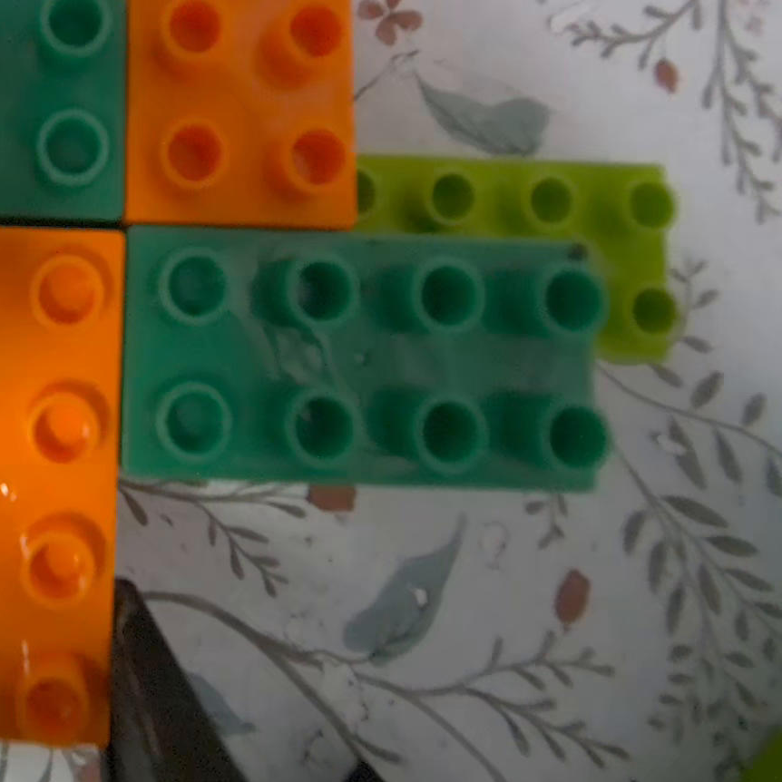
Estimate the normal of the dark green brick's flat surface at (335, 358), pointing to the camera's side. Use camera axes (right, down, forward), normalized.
[0.54, 0.13, -0.83]
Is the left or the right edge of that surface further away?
Right.
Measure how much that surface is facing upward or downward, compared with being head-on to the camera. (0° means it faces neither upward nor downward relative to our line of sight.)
Down by 6 degrees.
